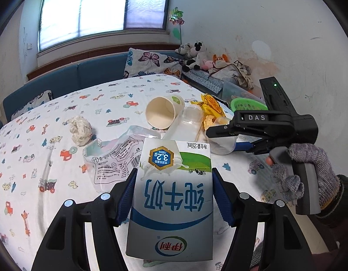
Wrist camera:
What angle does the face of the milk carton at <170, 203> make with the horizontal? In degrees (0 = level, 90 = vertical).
9 deg.

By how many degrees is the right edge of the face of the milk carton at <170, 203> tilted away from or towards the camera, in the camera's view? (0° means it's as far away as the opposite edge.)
2 deg away from the camera.

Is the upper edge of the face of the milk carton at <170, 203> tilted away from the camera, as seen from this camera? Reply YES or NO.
YES

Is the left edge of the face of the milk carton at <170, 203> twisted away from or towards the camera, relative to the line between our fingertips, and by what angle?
3 deg towards the camera.

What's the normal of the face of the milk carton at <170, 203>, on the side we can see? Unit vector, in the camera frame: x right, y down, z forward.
x=0.06, y=-0.64, z=-0.77

